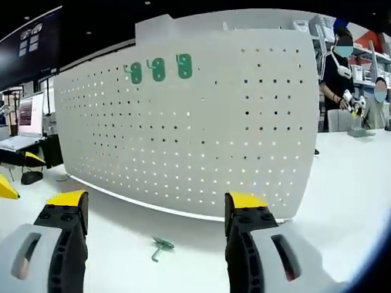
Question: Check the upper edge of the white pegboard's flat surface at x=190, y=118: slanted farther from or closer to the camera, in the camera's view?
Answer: Closer.

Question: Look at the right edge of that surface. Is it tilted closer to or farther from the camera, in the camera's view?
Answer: Closer.

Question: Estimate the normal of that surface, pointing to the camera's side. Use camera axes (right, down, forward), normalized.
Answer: [-0.24, 0.30, -0.92]

